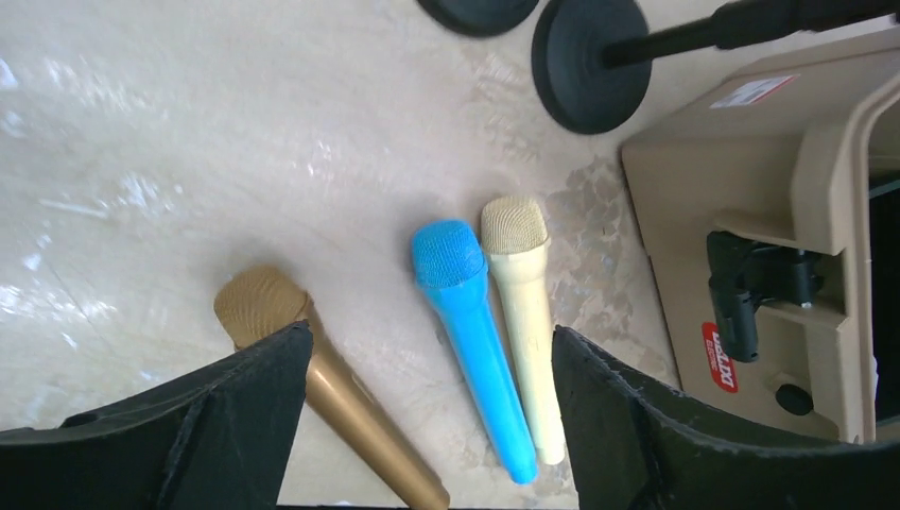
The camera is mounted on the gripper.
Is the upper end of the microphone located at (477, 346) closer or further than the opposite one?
Closer.
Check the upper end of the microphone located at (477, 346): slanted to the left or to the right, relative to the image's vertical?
Left.
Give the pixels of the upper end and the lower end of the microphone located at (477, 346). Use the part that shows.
(435, 222) and (525, 484)
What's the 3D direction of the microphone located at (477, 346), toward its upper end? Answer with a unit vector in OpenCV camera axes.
x=-0.29, y=-0.86, z=-0.43
